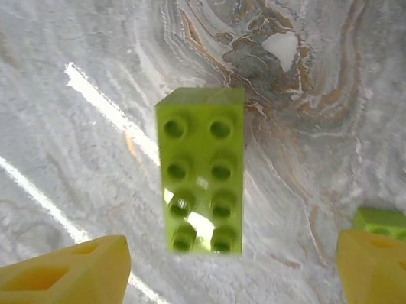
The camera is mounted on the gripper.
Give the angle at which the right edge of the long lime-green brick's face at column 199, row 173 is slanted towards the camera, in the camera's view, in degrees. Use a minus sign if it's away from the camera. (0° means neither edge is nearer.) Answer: 7
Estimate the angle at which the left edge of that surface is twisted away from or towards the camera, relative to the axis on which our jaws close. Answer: Away by 1°.
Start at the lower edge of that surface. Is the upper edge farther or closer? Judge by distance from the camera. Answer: Closer.
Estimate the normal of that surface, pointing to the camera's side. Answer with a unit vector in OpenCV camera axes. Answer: (-0.09, 0.36, -0.93)
